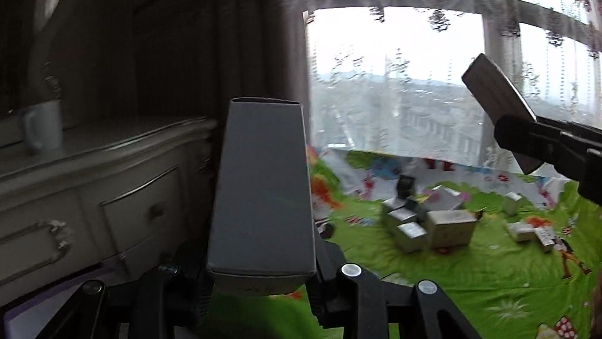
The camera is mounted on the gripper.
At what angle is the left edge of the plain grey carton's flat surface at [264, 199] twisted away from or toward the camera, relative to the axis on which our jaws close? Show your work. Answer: Normal (right, down, forward): (0.16, -0.56, -0.81)
Line between the fingertips: (0.98, 0.00, 0.18)
Result: toward by 1 deg
